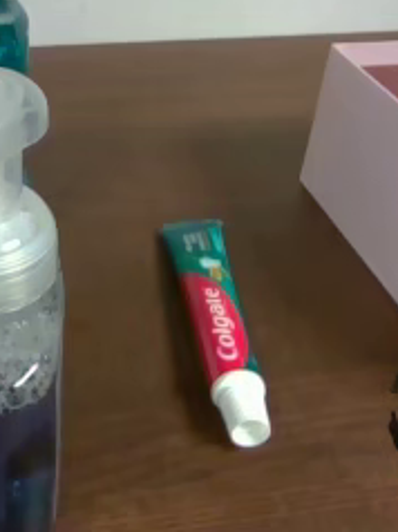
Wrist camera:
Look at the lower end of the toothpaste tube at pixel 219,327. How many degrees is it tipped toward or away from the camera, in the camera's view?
toward by 45°
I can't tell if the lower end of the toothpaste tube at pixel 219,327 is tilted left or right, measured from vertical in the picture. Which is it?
right
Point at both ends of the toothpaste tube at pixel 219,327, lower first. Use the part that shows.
253,445 and 187,220
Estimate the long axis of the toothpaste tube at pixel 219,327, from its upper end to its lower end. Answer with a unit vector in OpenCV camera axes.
(0.17, 0.64, -0.75)
